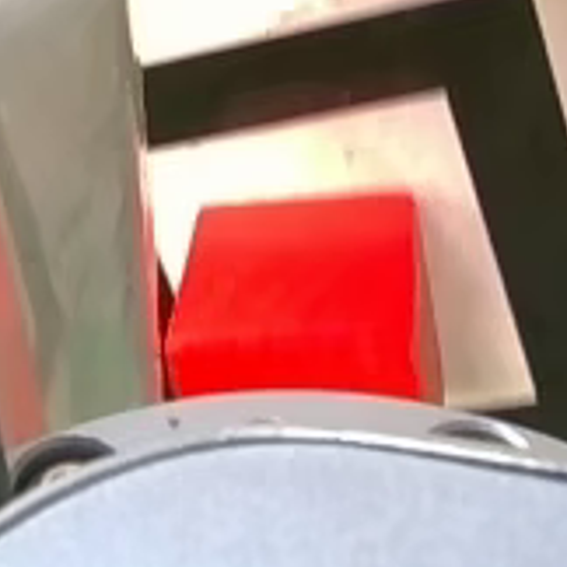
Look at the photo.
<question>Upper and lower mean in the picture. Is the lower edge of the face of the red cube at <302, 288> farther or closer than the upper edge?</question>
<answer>closer</answer>
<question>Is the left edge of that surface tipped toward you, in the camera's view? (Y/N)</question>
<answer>N</answer>
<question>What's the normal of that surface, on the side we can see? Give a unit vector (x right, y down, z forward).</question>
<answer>[-0.18, -0.79, -0.59]</answer>
